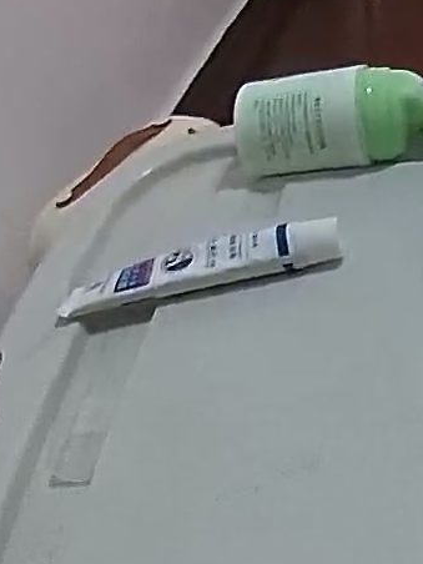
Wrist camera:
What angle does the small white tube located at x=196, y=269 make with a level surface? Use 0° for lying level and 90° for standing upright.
2 degrees
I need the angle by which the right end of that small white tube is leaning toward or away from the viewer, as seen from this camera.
17 degrees toward
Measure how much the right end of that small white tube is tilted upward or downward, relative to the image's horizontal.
14 degrees up
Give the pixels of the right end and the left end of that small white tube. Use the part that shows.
x=340, y=236 and x=55, y=309
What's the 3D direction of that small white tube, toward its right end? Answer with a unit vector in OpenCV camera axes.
[0.94, -0.21, -0.26]
